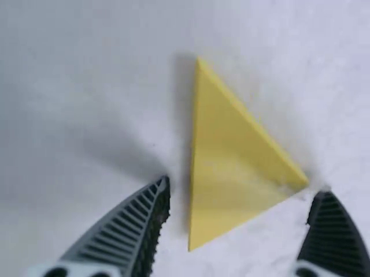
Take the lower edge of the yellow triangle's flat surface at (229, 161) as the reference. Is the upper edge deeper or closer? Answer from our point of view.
closer
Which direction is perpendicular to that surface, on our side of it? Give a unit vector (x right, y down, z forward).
[0.03, 0.48, -0.88]
